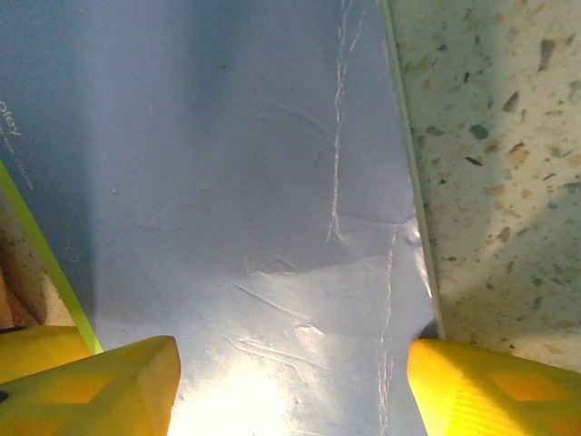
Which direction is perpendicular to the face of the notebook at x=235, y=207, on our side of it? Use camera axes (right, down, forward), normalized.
x=-0.41, y=0.38, z=-0.83
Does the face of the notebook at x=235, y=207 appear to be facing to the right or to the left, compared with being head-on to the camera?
to the left
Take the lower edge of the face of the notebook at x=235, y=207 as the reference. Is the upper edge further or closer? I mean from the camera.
closer
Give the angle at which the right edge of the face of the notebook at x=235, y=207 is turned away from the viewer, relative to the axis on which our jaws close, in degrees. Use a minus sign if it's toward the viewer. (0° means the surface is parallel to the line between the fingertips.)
-24
